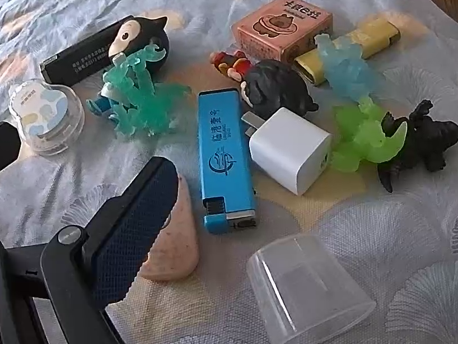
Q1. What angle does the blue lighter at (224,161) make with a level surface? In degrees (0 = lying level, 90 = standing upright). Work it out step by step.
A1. Ends: lower (232,233); upper (220,89)
Axis, upper to lower (right, down, forward): (0.07, 0.85, -0.52)
Up: (-0.15, -0.51, -0.84)
Result: 0 degrees

